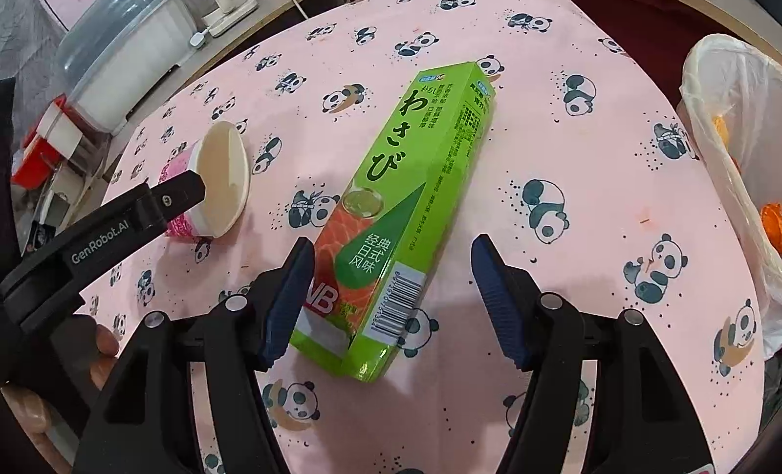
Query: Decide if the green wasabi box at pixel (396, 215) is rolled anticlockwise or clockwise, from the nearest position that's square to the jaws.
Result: Clockwise
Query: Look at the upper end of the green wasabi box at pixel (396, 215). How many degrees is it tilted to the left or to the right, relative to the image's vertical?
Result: Right by 23 degrees
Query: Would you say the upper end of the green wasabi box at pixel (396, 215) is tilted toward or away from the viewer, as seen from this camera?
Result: Away
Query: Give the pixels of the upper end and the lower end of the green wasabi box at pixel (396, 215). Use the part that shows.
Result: (461, 57) and (327, 370)
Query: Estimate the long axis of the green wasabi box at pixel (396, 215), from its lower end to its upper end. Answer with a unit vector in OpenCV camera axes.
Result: [0.38, -0.91, 0.18]
